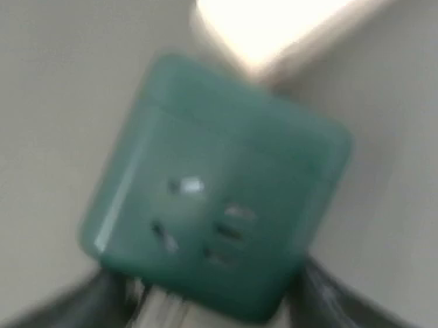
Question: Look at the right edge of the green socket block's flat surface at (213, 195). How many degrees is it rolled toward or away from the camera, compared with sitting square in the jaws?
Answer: away by 1°

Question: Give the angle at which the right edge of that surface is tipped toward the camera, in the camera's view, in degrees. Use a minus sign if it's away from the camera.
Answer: -1

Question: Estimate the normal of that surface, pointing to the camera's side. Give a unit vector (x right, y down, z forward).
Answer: x=0.03, y=-0.02, z=-1.00

